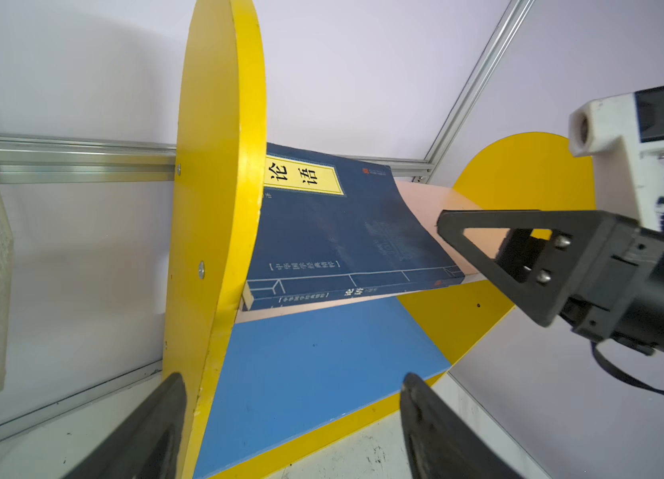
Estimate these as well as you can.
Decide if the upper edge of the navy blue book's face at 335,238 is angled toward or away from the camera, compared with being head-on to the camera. away from the camera
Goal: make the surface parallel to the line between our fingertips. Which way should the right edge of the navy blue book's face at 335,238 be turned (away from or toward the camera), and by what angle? turn it toward the camera by 21°
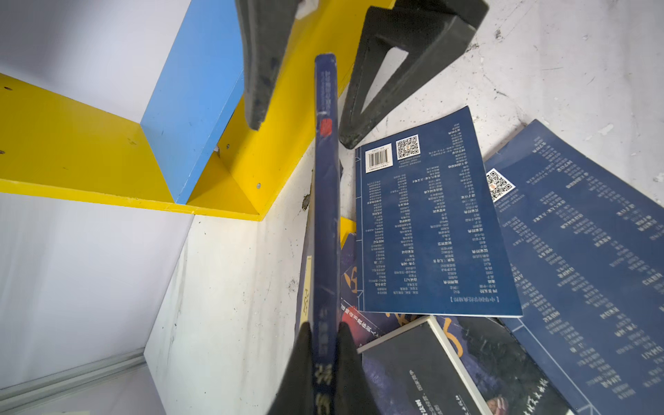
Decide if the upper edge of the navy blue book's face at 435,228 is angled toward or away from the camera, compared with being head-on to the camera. away from the camera
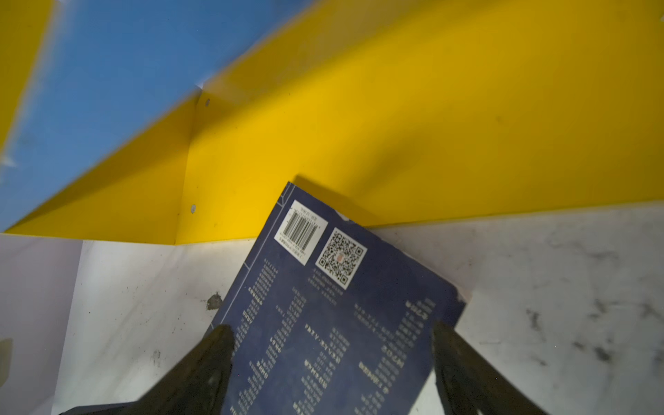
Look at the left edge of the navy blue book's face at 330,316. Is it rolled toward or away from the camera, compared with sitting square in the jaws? away from the camera
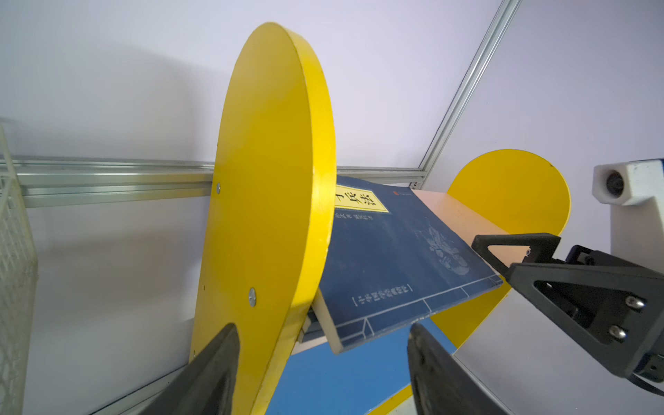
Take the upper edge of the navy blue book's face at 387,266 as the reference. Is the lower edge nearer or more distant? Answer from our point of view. nearer
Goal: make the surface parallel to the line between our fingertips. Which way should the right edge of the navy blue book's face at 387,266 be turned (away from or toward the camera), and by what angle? turn it toward the camera by 23°
